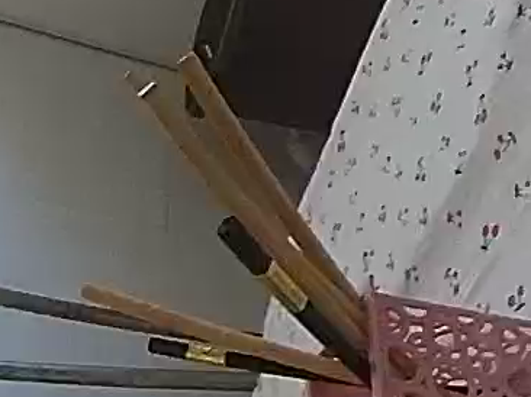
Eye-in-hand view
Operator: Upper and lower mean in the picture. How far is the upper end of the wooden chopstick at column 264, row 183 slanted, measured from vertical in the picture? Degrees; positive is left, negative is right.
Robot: 35
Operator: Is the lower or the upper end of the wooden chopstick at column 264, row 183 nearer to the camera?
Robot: The upper end.
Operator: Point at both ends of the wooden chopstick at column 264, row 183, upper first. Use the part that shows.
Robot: column 181, row 57 and column 354, row 306
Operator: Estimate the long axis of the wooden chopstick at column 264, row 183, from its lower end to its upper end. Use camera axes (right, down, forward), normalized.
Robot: [-0.58, -0.77, -0.27]
